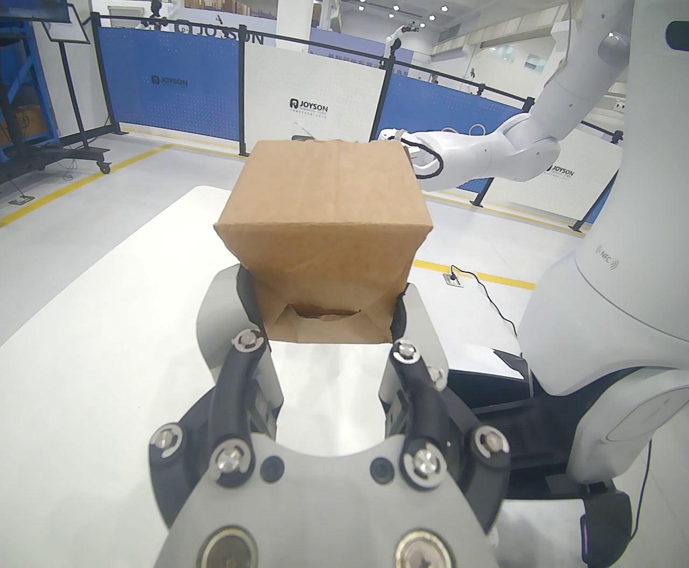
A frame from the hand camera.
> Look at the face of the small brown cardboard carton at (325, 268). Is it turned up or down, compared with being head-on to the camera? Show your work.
Normal (right, down, forward): (-0.01, 0.77, -0.64)
Result: down
